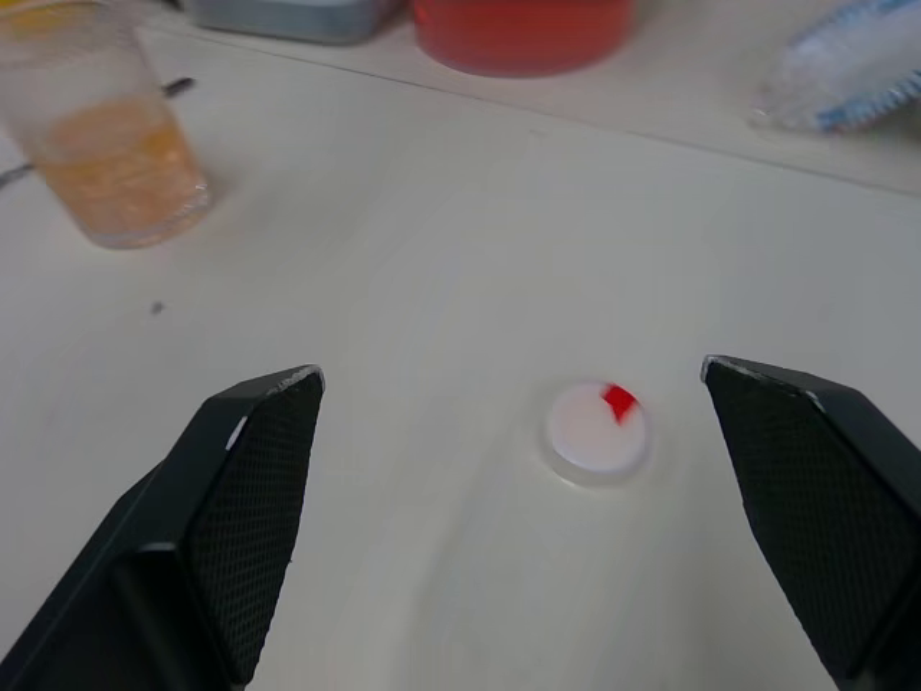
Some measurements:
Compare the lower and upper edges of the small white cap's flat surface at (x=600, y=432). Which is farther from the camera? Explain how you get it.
Normal (right, down, forward): x=-0.15, y=-0.59, z=-0.80
Result: upper
